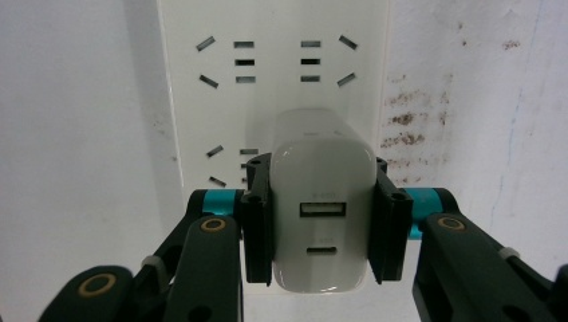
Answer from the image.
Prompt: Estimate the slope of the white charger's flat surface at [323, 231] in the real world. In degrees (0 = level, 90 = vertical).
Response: 3°

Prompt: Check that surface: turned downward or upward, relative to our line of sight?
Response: downward

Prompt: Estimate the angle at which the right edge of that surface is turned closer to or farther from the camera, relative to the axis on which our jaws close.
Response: farther from the camera by 4°

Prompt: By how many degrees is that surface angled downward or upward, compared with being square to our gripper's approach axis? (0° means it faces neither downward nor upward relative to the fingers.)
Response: upward by 1°

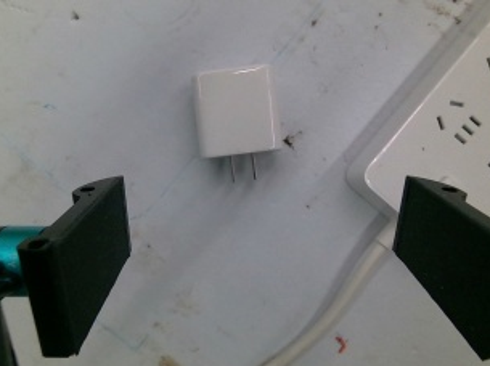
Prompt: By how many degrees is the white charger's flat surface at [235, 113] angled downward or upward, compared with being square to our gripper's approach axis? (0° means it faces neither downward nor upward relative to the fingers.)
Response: upward by 14°

